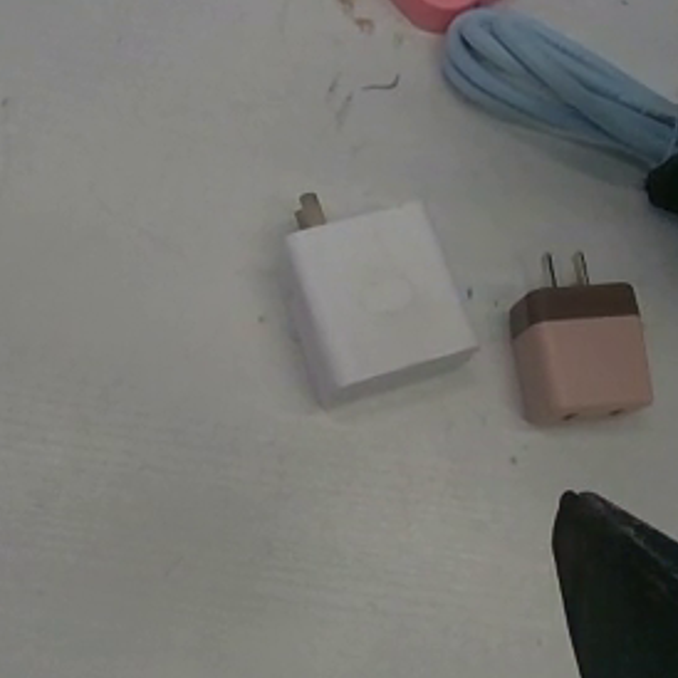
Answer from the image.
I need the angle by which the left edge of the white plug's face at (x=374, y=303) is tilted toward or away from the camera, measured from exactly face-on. 14° toward
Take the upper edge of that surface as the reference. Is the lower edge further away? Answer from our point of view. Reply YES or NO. NO
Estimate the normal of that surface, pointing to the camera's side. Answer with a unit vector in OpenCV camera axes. x=0.19, y=-0.30, z=-0.93
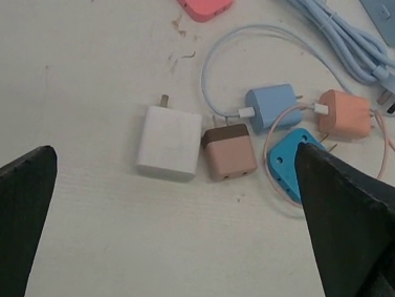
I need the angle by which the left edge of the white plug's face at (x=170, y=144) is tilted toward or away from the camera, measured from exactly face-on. 6° toward
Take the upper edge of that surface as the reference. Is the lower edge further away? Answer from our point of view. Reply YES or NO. NO
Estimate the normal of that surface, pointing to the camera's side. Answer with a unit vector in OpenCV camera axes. x=0.16, y=-0.25, z=-0.96
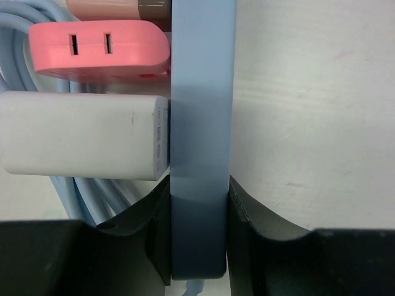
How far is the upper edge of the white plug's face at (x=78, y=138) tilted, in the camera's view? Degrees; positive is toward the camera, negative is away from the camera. 3
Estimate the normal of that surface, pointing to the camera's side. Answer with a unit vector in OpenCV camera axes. x=-0.01, y=0.08, z=-1.00
